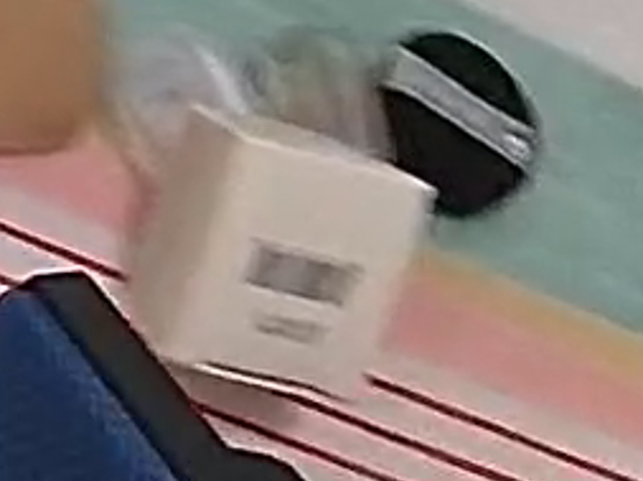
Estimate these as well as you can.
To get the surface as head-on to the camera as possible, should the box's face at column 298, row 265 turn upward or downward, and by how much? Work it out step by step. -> Normal (right, down, forward): (0.38, 0.20, -0.90)
Result: Turn it up by 14 degrees
